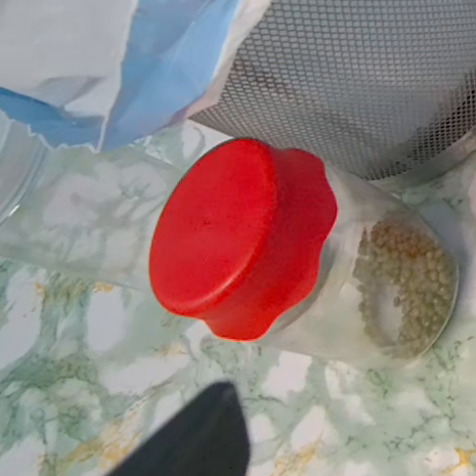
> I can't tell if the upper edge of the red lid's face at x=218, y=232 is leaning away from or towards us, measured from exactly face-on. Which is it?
Away
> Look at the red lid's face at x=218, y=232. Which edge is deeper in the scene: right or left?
Left
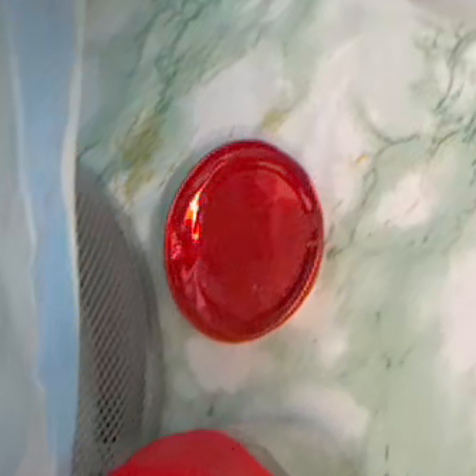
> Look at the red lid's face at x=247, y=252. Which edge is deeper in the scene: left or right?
Left
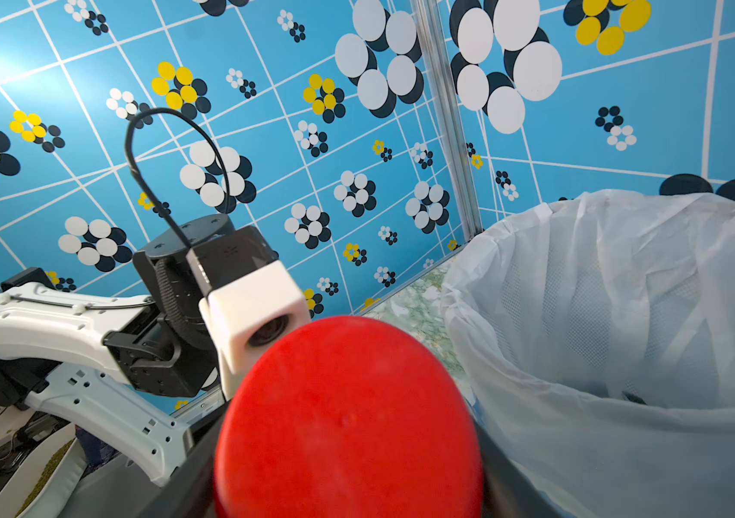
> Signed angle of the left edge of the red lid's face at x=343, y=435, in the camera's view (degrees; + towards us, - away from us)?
3
